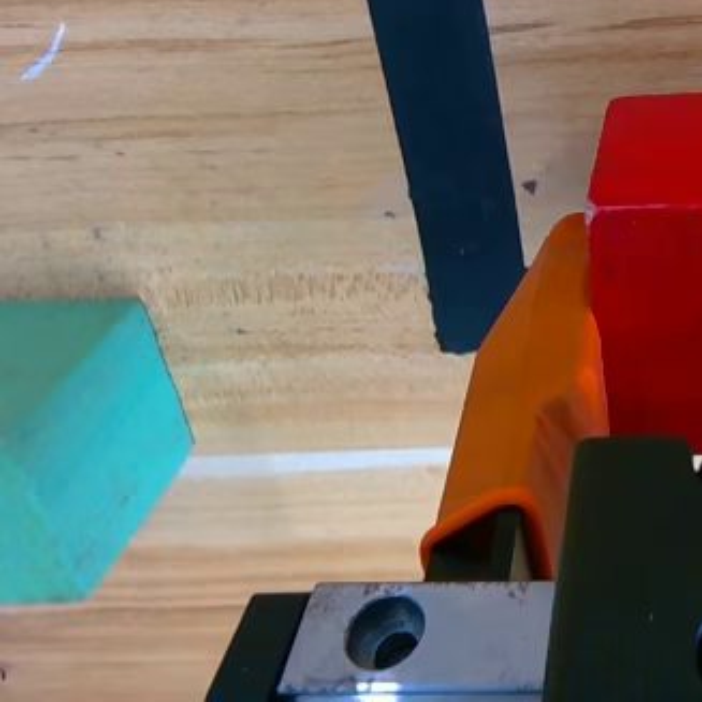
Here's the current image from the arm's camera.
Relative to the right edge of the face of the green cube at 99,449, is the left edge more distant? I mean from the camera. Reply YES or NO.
NO
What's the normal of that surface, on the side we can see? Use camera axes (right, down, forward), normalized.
(0.93, 0.00, -0.36)
